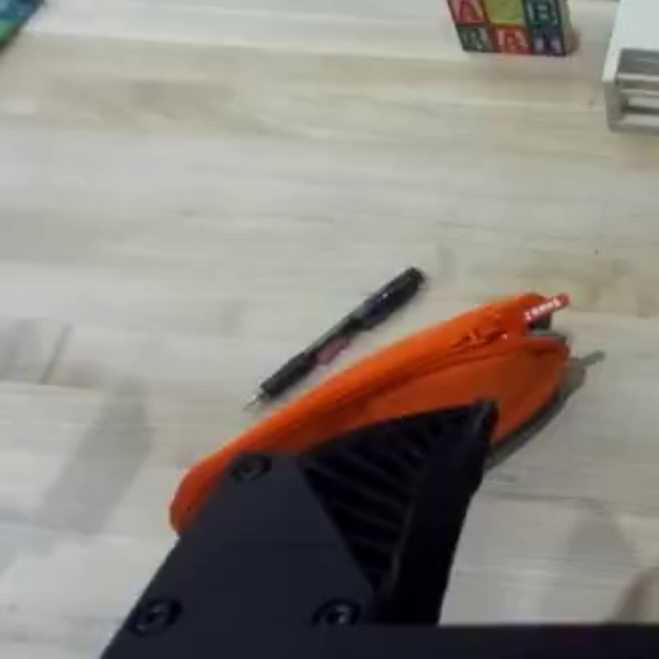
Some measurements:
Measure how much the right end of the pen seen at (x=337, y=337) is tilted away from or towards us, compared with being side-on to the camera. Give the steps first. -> Ends: right (x=421, y=273); left (x=246, y=408)
Axis, left to right (right, down, forward): x=0.77, y=-0.64, z=0.01
Result: 1° away from us
